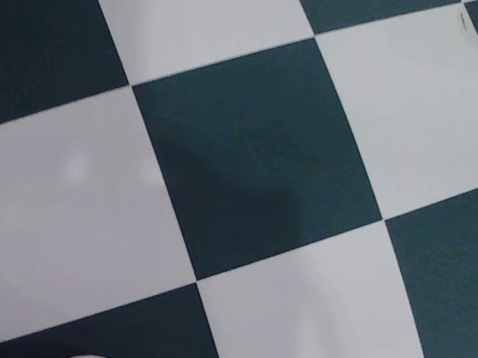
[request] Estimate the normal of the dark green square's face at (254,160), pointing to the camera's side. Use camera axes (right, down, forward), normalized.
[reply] (0.16, -0.19, -0.97)
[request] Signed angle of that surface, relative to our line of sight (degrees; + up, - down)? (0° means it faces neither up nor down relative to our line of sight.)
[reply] 13
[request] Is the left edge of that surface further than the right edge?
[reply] no
